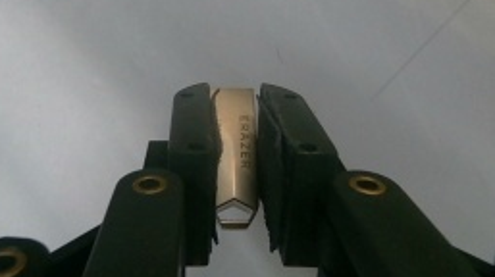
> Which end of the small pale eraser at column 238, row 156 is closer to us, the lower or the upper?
The lower end.
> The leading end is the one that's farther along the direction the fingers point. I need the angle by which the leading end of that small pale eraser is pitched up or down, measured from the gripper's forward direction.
Up by 45 degrees.
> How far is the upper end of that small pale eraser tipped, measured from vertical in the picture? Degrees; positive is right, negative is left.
-1
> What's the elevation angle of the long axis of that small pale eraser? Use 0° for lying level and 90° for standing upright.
1 degree.
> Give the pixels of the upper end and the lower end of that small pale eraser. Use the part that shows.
column 236, row 87 and column 239, row 228
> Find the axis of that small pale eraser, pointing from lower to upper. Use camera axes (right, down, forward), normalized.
[-0.03, -0.92, 0.39]
